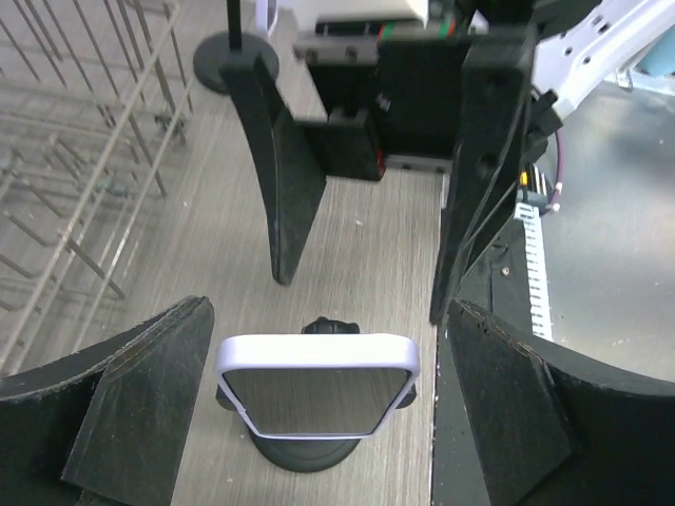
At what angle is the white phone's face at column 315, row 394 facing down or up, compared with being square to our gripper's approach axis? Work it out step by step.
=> Normal (right, down, forward): [0.04, 0.83, -0.56]
Fingers: [-0.01, -0.77, 0.64]
Result: Down by 6 degrees
